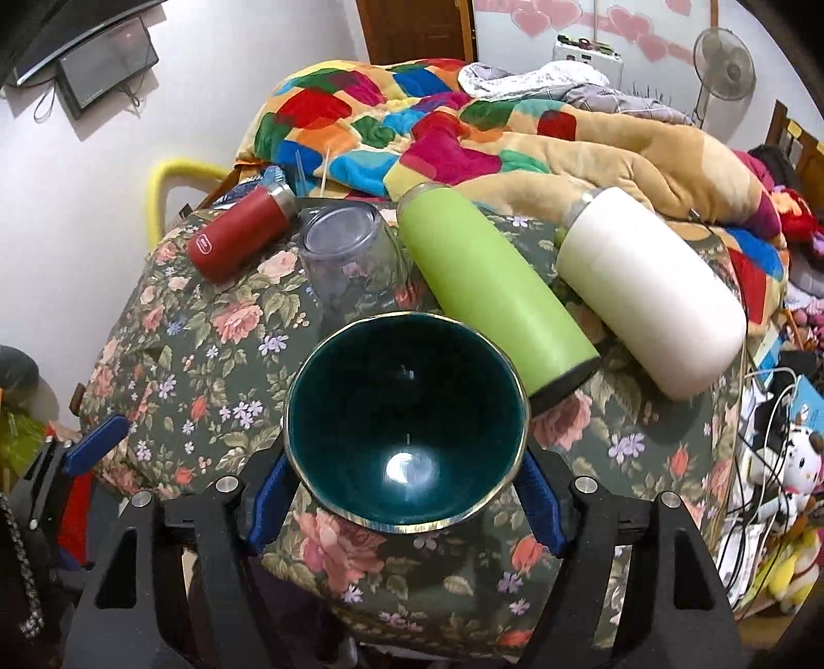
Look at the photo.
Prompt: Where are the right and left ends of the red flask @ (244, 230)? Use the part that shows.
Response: (292, 192) and (200, 272)

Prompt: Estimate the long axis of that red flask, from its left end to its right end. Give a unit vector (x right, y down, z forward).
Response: x=0.72, y=-0.67, z=0.18

